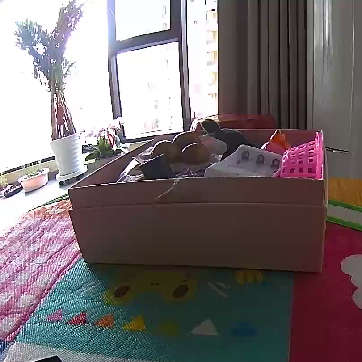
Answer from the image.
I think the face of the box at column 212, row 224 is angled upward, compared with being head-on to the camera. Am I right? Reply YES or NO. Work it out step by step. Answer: Normal (right, down, forward): [-0.36, 0.31, -0.88]
Result: NO
